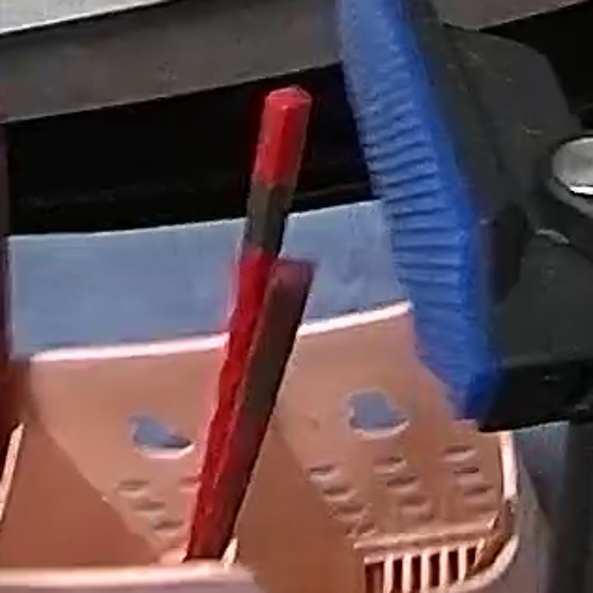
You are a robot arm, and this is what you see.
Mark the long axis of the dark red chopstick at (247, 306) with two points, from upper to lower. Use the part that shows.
(292, 85) and (196, 522)
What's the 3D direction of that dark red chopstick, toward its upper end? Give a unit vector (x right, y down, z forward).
x=0.16, y=-0.75, z=-0.64
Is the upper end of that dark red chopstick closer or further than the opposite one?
closer
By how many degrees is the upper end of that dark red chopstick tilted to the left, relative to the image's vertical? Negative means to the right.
-12
